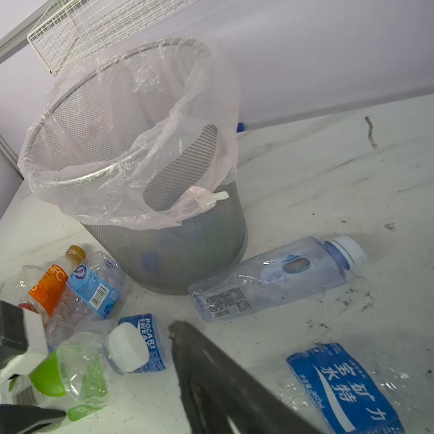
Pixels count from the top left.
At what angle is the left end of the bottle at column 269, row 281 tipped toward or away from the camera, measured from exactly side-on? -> Toward by 11 degrees
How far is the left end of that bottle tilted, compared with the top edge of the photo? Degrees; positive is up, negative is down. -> -20
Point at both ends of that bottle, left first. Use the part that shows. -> column 197, row 307 and column 360, row 247
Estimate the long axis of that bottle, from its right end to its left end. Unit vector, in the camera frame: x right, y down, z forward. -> [-0.87, 0.47, -0.15]
